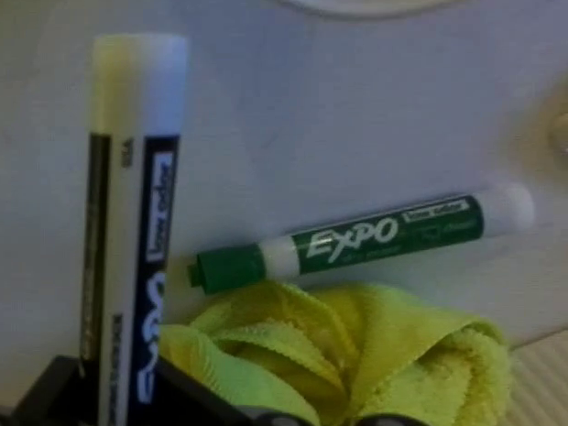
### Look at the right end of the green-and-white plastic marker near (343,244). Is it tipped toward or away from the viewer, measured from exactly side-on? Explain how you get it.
Ends: right (533,202); left (189,278)
Axis, left to right (right, down, forward): [0.95, -0.21, 0.24]
Result: away

